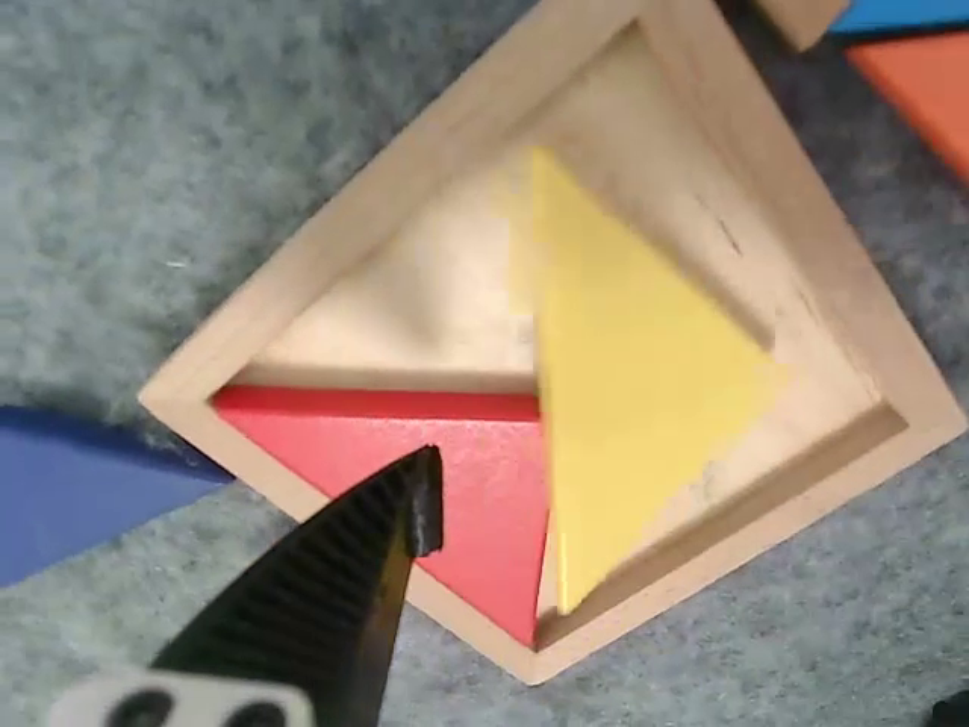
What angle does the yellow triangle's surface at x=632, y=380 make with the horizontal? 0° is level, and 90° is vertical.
7 deg

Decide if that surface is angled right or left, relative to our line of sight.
right

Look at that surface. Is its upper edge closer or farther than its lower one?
closer

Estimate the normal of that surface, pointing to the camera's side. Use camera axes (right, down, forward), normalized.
x=0.13, y=0.42, z=-0.90

